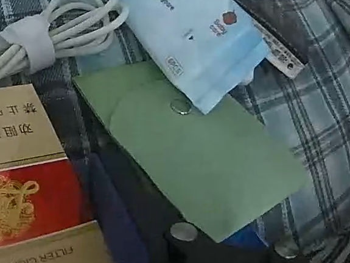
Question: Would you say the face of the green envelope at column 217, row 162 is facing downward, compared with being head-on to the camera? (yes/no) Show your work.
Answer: Normal (right, down, forward): [0.30, -0.63, -0.72]
Result: No

